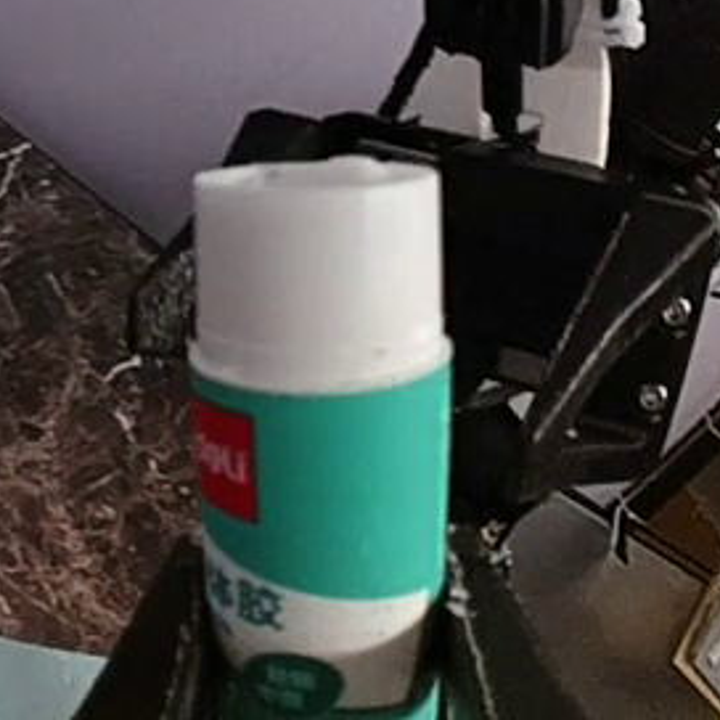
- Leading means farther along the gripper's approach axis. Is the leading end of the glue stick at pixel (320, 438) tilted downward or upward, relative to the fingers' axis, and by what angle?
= upward by 67 deg
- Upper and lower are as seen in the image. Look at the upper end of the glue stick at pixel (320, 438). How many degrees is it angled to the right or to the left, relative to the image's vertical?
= 0 deg
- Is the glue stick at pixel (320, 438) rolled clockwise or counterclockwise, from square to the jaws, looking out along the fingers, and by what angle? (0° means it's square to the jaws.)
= clockwise by 1 deg
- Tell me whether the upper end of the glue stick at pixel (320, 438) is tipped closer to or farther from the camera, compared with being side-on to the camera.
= closer to the camera
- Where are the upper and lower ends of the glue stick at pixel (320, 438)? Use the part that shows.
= (318, 157) and (321, 718)
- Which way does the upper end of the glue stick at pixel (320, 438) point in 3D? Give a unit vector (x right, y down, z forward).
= (0.00, -0.95, -0.30)
